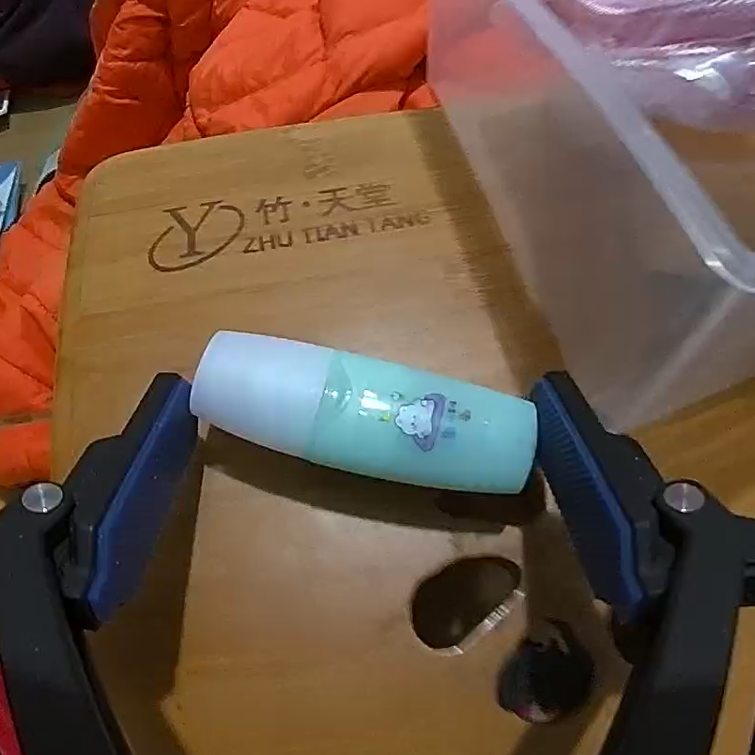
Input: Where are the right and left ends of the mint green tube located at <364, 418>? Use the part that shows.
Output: <535, 452> and <196, 372>
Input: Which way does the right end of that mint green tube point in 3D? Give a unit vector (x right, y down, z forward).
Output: x=0.97, y=0.23, z=-0.05
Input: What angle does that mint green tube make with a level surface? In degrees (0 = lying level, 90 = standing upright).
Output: 3°
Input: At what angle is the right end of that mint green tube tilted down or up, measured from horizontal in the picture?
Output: 13° down
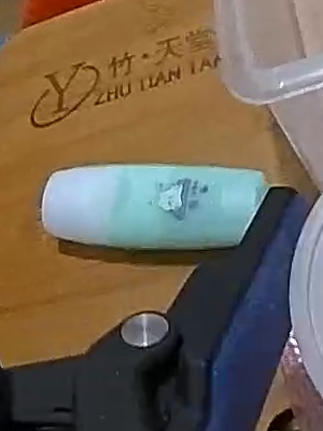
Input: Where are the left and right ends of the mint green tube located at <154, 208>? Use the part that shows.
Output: <40, 207> and <269, 206>
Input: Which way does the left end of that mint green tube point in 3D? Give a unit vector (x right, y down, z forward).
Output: x=-0.90, y=0.03, z=0.43
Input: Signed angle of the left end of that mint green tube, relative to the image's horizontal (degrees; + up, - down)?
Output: 0
